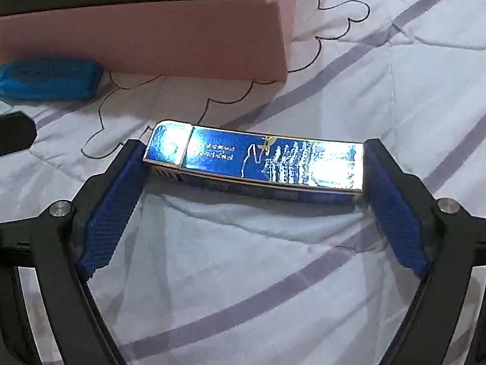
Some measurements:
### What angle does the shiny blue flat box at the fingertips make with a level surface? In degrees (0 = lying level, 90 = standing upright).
4 degrees

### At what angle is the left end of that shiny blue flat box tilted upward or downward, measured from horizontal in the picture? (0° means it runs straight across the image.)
Upward by 8 degrees

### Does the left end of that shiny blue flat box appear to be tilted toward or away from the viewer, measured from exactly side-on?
Away from the viewer

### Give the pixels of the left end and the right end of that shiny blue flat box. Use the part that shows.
<145, 141> and <365, 173>

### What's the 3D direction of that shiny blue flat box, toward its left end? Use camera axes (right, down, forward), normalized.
[-0.97, -0.17, 0.18]

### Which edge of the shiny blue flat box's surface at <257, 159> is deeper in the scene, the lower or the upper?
The upper edge

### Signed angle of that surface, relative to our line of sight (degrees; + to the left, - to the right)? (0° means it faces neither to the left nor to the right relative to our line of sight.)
5

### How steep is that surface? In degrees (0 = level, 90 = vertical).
4 degrees

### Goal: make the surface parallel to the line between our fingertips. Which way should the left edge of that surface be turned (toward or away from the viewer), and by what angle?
Turn it toward the viewer by 6 degrees

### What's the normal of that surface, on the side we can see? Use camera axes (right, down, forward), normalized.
[-0.12, -0.31, -0.94]

